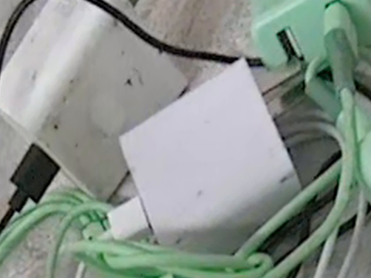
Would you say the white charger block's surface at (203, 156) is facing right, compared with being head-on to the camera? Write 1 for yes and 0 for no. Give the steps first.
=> Normal (right, down, forward): x=-0.34, y=-0.56, z=-0.76
Result: 0
